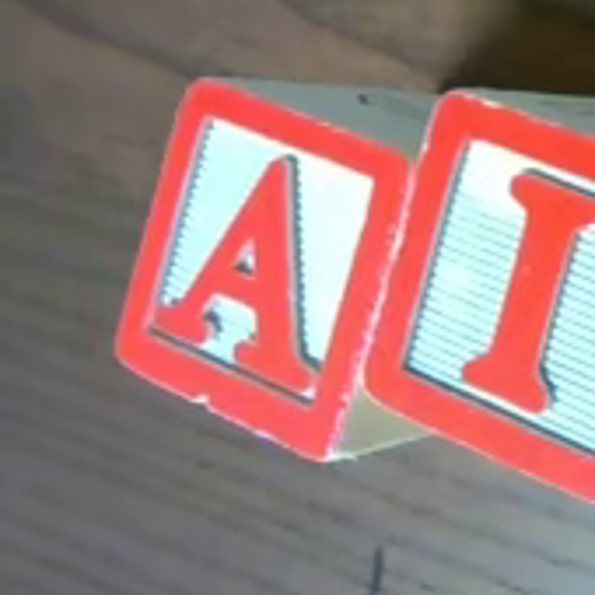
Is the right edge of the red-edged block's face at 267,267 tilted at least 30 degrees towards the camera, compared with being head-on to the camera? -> Yes.
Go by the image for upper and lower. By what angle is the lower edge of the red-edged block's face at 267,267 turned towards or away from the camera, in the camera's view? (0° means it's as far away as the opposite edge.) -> 0 degrees.
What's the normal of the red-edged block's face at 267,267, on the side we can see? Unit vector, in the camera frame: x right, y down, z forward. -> [-0.75, 0.02, -0.66]
